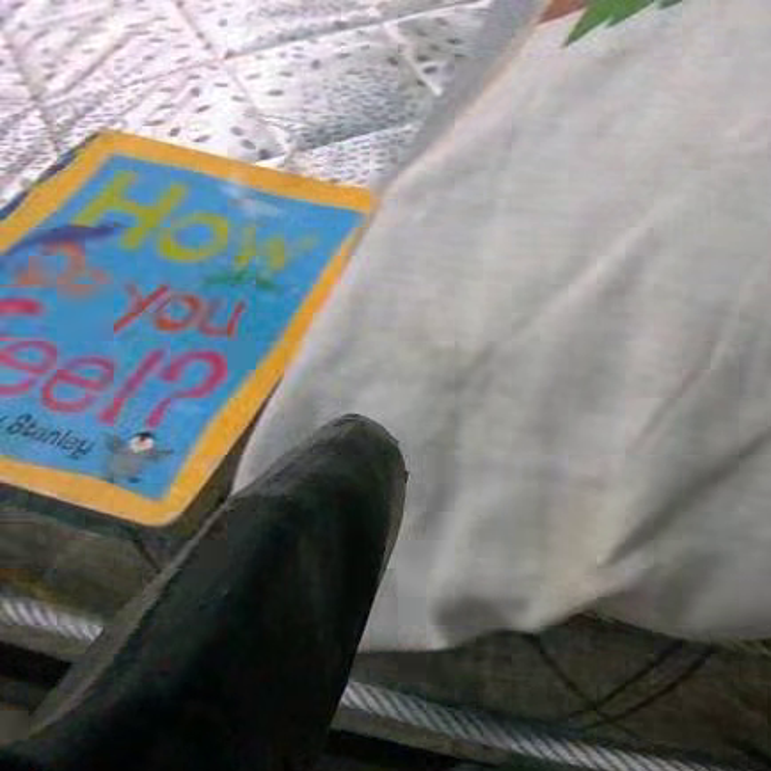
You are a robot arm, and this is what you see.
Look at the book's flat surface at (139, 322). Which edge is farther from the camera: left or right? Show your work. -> Normal (right, down, forward): x=-0.17, y=-0.61, z=-0.78
Result: The left edge
